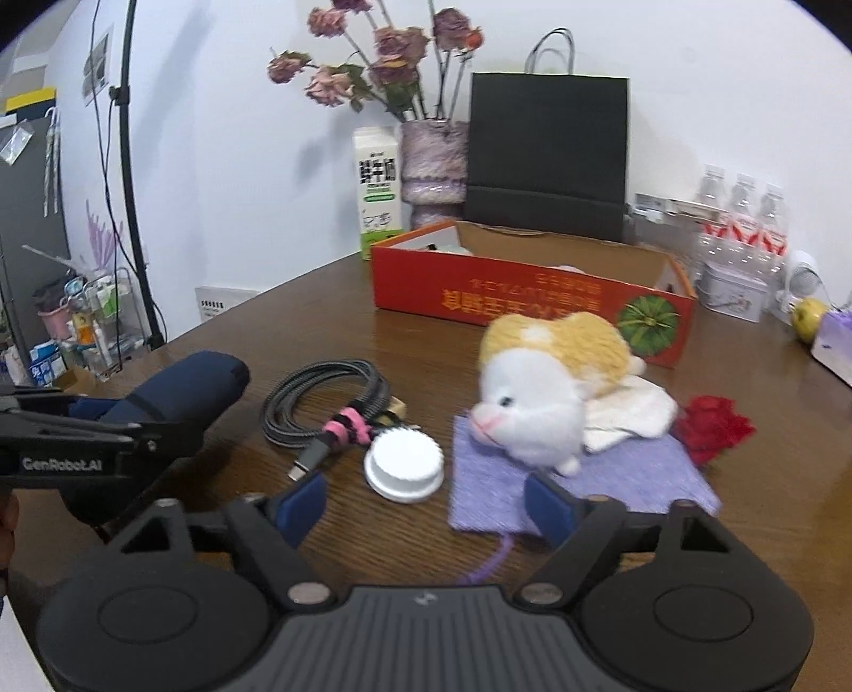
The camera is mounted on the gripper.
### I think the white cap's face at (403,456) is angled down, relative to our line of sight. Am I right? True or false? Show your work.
Normal (right, down, forward): [0.13, -0.86, -0.50]
Result: false

